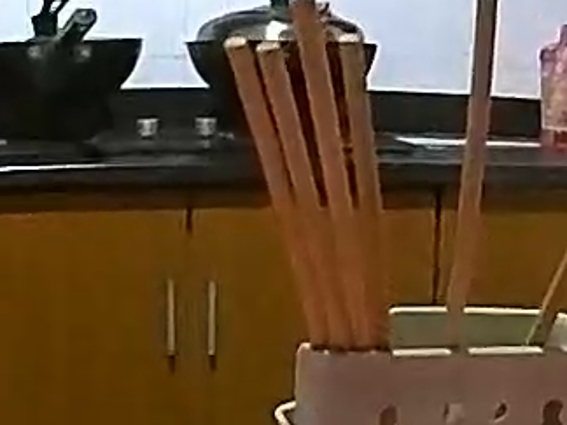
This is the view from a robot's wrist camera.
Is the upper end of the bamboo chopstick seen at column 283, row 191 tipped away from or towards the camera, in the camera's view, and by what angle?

Towards by 33 degrees

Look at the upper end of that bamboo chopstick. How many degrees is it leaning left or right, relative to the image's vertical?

Left by 17 degrees

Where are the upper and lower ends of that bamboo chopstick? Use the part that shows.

column 235, row 37 and column 327, row 346

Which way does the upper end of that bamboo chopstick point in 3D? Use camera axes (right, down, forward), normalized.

(-0.23, -0.80, -0.55)

